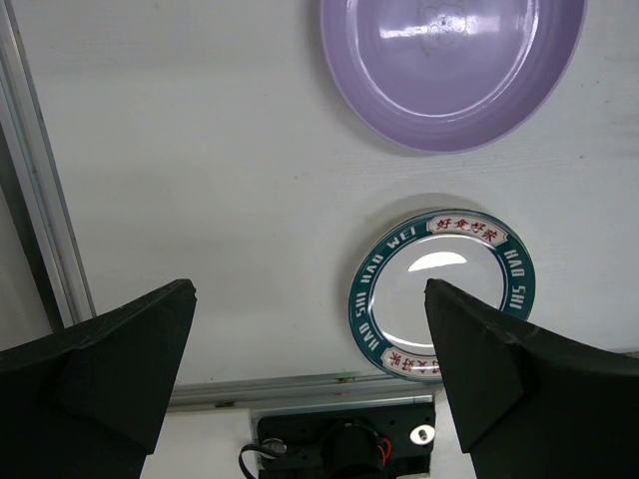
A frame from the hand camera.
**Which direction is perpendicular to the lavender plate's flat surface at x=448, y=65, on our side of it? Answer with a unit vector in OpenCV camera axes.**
[0.08, 0.28, -0.96]

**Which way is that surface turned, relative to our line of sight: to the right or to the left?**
Right

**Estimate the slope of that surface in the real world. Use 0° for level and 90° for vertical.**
3°

